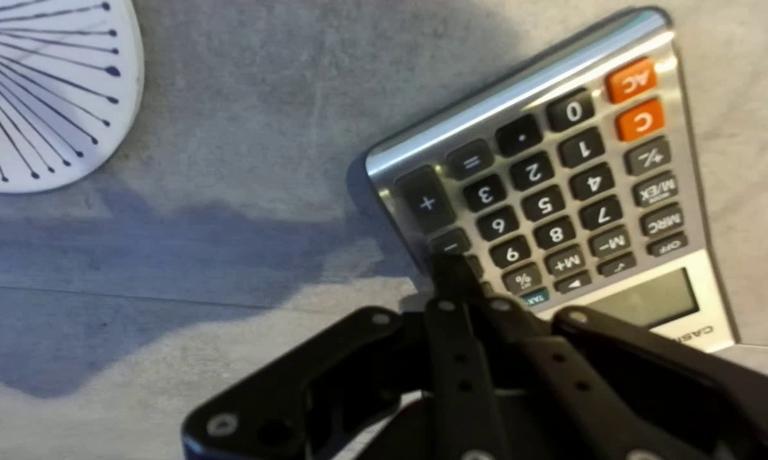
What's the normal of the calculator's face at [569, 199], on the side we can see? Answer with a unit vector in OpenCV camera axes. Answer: [0.08, 0.51, -0.86]
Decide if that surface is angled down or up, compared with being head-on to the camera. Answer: down
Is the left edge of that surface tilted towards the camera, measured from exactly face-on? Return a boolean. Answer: true
